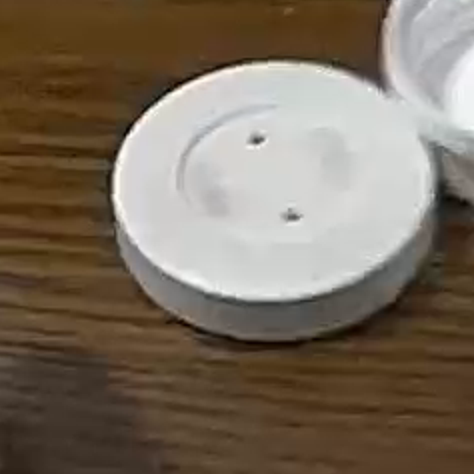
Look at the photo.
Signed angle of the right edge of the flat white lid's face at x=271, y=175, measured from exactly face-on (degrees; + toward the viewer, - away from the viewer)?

3

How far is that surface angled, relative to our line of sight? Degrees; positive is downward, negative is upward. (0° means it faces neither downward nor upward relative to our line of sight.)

-42

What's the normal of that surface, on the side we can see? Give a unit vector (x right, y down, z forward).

[-0.06, -0.63, -0.77]

